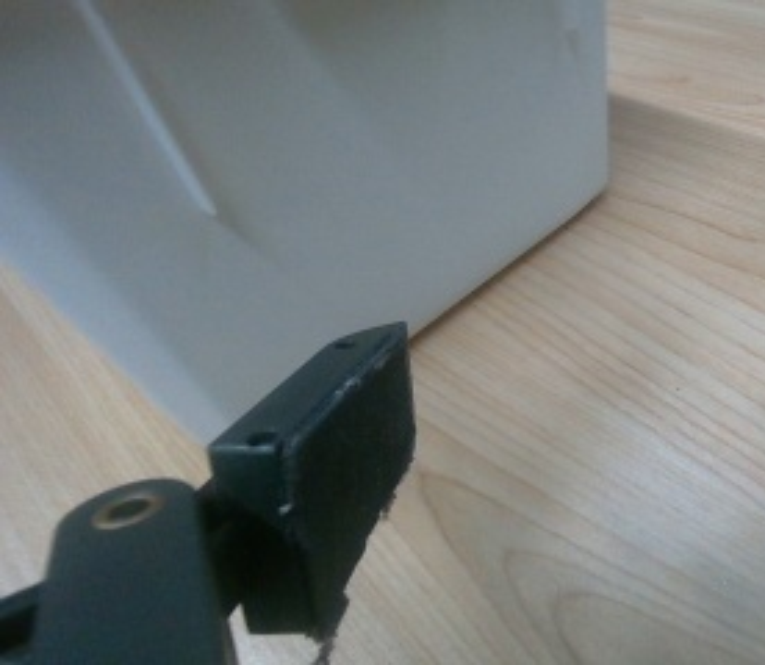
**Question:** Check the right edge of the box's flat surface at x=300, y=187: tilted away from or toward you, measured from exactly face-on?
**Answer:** away from me

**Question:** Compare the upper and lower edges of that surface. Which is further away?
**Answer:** the lower edge

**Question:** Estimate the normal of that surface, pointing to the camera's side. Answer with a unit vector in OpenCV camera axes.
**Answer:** x=0.56, y=0.48, z=-0.68

